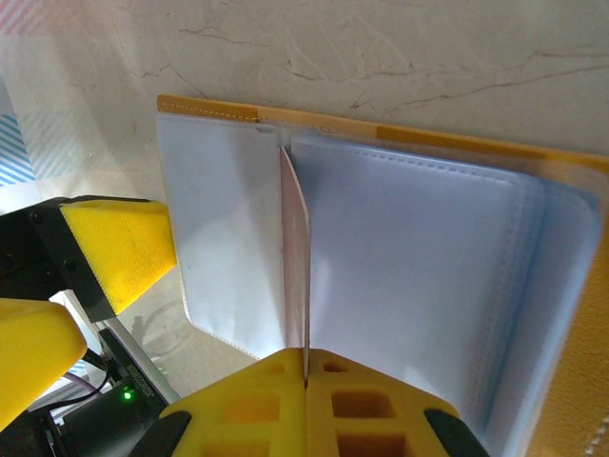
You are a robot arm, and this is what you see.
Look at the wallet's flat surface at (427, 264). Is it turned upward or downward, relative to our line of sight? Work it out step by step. Normal (right, down, forward): x=-0.66, y=0.30, z=-0.69
Result: downward
